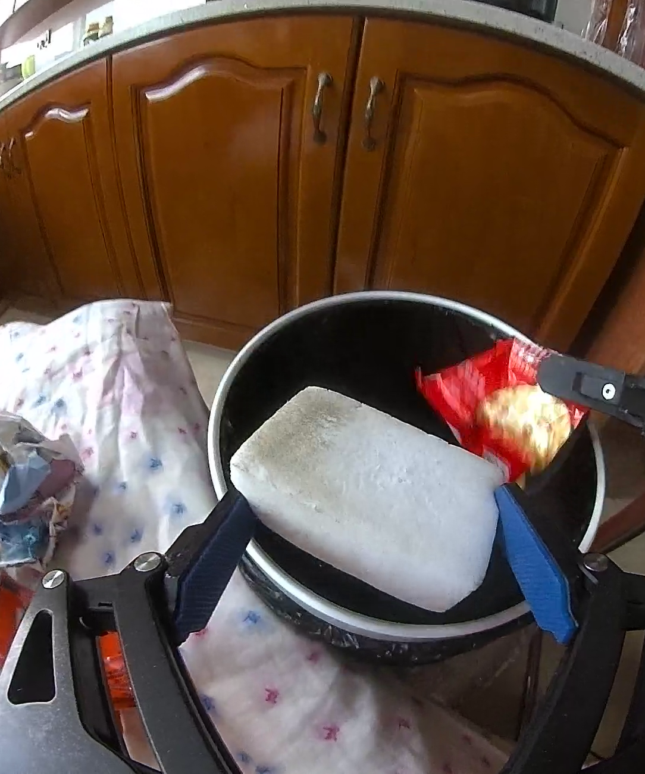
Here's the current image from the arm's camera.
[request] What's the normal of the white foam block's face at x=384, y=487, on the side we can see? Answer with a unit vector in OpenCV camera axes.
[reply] x=0.10, y=-0.73, z=-0.68
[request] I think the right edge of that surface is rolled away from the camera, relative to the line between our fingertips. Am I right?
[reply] yep
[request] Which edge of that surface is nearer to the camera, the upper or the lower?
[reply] the lower edge
